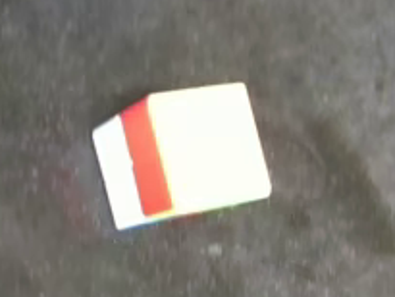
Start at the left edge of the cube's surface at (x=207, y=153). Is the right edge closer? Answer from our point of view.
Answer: Nope
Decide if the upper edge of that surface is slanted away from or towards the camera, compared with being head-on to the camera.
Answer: Away
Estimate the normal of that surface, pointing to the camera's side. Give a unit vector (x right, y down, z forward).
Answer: x=0.55, y=-0.23, z=-0.80
